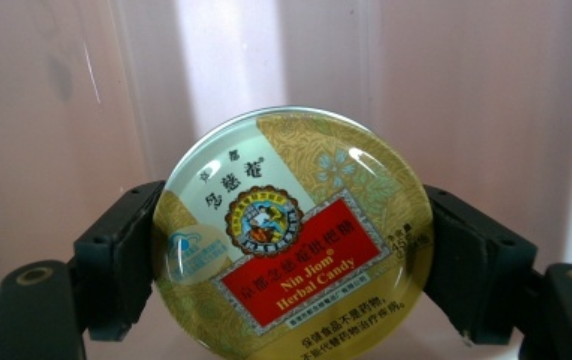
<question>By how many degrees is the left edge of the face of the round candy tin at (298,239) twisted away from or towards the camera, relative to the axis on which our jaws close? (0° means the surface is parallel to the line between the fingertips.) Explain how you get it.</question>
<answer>Normal (right, down, forward): (0.05, 0.24, -0.97)
Line between the fingertips: (0.99, 0.01, 0.10)
Result: Away from the camera by 3 degrees.</answer>
